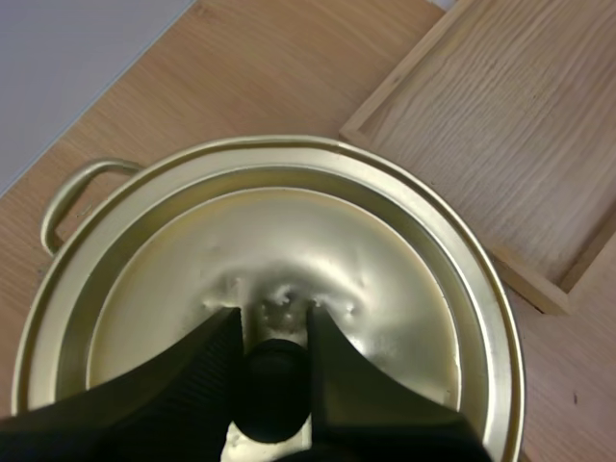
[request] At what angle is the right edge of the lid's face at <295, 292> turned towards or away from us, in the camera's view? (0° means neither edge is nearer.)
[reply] 3 degrees towards
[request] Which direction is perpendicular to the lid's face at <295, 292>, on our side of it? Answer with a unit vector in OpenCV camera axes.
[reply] (-0.03, -0.11, -0.99)
